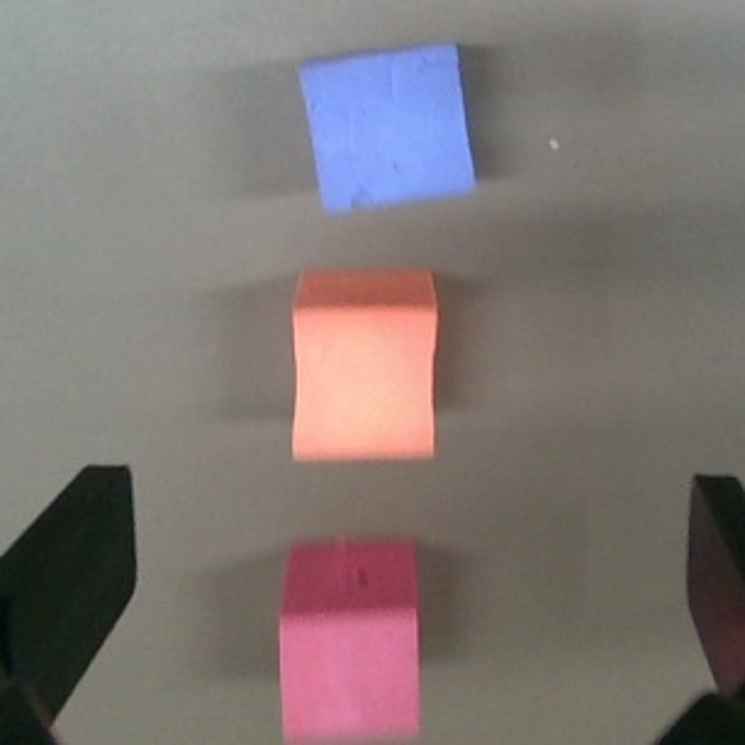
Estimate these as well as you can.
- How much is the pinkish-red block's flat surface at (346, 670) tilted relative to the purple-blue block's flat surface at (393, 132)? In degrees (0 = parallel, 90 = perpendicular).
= 1 degree
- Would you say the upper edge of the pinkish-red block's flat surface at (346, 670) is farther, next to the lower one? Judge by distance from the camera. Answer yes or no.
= no
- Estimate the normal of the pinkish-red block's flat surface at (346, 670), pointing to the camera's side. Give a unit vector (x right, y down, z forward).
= [0.01, 0.37, -0.93]
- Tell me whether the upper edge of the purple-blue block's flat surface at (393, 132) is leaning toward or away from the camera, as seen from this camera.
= toward the camera
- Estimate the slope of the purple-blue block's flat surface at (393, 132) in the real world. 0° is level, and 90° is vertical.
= 1 degree
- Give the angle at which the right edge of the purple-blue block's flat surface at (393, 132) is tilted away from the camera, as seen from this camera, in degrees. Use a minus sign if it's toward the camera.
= 2
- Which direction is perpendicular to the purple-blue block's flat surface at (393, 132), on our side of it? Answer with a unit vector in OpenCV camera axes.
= [0.01, 0.38, -0.92]
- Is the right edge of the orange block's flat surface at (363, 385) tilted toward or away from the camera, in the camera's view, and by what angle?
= 2 degrees away from the camera
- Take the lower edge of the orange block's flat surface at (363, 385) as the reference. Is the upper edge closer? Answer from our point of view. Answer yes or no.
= yes
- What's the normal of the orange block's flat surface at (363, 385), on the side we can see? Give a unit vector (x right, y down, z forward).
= [0.04, 0.35, -0.94]
